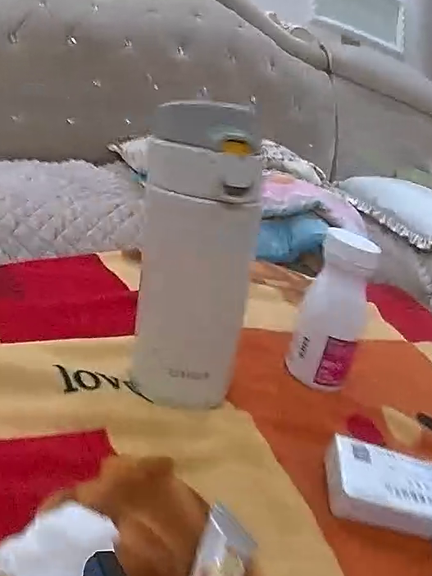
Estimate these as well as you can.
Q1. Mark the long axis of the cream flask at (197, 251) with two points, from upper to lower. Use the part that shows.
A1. (205, 96) and (174, 407)

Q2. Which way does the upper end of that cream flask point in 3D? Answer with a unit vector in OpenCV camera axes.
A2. x=0.16, y=-0.90, z=-0.40

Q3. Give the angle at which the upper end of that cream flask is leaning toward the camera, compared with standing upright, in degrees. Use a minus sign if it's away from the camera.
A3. 1

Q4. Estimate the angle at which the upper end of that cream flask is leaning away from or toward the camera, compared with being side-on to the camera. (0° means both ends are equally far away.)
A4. Toward the camera by 22 deg

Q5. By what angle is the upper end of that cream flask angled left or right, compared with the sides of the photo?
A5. Right by 6 deg

